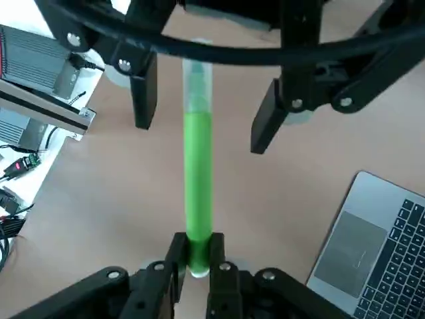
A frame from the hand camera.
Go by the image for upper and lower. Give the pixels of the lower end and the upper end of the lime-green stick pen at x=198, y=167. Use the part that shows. x=199, y=276 and x=198, y=60
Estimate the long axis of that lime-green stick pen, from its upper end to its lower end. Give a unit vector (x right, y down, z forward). (-0.01, 0.94, 0.34)
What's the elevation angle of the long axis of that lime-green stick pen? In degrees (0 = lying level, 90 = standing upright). 26 degrees
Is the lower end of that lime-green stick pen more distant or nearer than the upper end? More distant
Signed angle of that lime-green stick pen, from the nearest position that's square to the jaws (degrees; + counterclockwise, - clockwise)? -1
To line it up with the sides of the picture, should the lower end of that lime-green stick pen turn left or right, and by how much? 0 degrees
